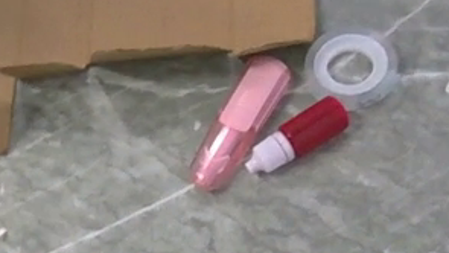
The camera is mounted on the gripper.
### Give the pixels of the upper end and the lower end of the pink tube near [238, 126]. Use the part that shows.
[278, 60] and [200, 188]

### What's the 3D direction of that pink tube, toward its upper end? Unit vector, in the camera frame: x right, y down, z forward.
(0.50, -0.80, 0.33)

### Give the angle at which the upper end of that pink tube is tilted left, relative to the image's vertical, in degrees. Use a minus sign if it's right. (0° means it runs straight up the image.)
-31

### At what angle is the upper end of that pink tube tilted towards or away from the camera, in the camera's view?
20 degrees away from the camera

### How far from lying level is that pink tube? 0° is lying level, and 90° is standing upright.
3 degrees

